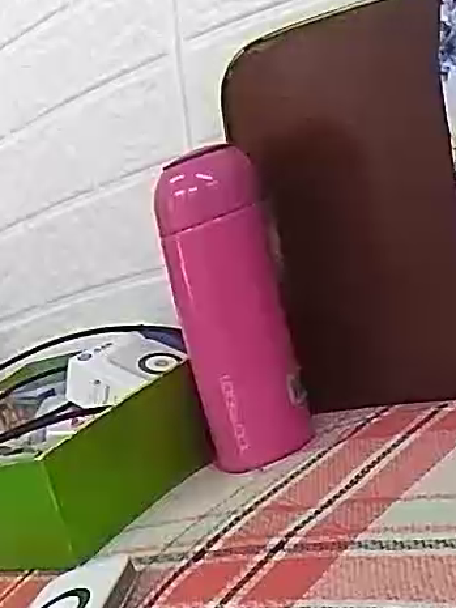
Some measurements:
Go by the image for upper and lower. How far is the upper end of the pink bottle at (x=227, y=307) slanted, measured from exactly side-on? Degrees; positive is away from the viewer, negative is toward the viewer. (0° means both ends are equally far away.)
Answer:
-5
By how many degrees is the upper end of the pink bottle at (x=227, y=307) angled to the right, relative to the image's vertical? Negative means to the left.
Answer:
-13
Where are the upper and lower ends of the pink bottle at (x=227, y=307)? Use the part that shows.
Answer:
(x=196, y=151) and (x=269, y=463)
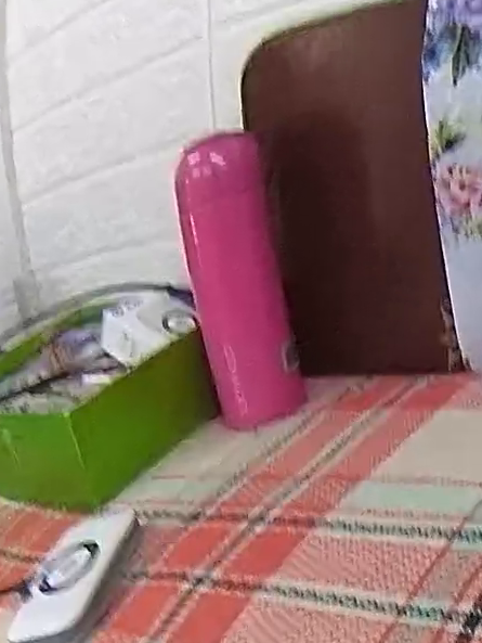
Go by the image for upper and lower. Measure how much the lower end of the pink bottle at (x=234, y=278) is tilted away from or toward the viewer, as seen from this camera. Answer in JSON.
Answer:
{"direction": "away", "degrees": 7}
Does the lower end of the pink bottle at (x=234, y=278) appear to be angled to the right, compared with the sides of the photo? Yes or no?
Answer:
yes
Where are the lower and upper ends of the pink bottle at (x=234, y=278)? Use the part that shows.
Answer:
(x=266, y=422) and (x=214, y=133)
